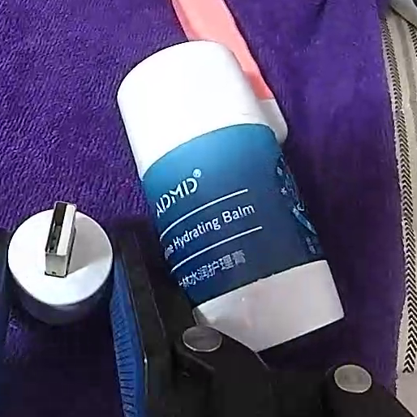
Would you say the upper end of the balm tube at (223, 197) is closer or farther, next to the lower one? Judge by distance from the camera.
Farther
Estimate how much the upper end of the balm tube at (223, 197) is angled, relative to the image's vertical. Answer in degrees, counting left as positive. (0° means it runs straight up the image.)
21
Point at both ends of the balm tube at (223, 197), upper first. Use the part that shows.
(163, 50) and (276, 347)
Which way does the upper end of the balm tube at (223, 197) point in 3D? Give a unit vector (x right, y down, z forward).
(-0.34, -0.90, 0.29)
